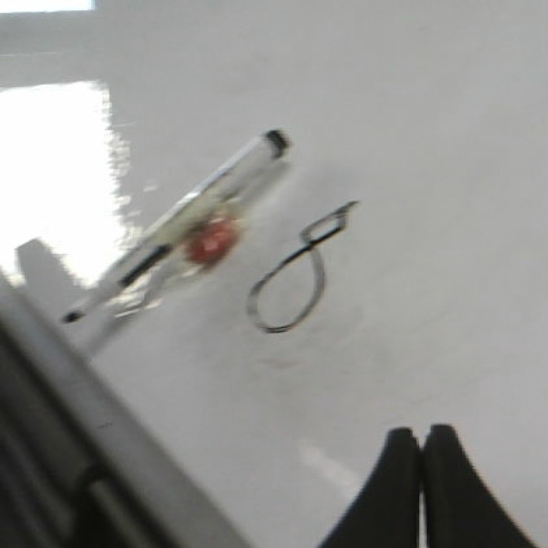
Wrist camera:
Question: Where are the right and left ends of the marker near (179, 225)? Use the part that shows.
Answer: (282, 134) and (66, 323)

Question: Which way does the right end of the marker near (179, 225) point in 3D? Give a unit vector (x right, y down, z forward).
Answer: x=0.73, y=-0.68, z=-0.04

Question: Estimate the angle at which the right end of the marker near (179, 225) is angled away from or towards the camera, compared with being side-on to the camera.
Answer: towards by 5 degrees

